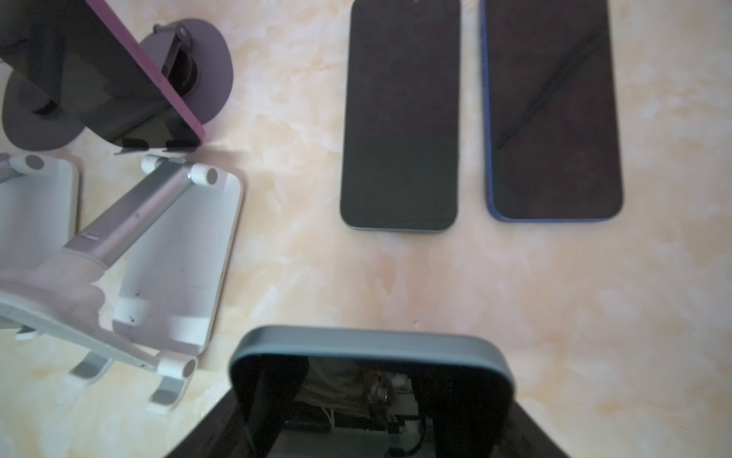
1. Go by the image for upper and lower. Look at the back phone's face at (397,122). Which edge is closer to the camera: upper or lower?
Lower
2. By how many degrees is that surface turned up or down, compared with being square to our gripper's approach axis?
33 deg up
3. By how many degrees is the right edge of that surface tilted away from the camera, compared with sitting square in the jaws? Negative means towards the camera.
-7
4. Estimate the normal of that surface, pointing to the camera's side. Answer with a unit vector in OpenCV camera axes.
[-0.11, -0.10, -0.99]
